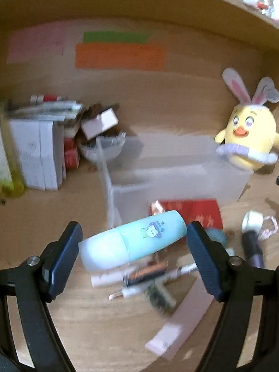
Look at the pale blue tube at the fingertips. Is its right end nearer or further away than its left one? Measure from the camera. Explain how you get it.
Ends: right <183, 220>; left <81, 260>
Axis, left to right (right, down, forward): x=0.90, y=-0.29, z=0.32
Result: Further away.
